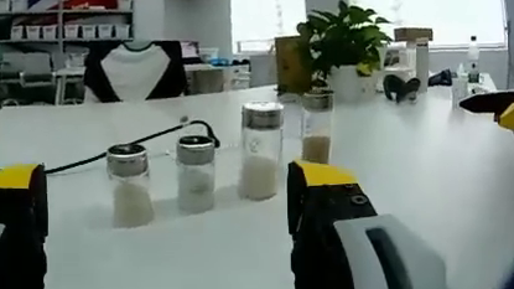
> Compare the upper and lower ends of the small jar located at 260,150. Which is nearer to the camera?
the upper end
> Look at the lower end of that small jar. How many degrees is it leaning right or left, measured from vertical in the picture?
left by 3°
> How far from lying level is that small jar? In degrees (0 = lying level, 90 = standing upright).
89°
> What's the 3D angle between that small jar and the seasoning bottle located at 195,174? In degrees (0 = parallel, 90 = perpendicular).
3°
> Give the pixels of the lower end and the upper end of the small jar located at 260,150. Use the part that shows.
257,199 and 262,102
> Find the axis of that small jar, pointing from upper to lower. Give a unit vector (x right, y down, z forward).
(-0.01, 0.94, 0.34)
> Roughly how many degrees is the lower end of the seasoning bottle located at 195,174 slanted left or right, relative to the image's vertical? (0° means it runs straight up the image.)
right by 2°
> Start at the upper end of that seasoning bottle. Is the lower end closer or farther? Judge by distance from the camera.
farther
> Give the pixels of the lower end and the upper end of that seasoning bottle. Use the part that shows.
196,212 and 194,135
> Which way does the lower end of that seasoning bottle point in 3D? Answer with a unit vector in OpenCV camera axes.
(0.01, 0.95, 0.31)
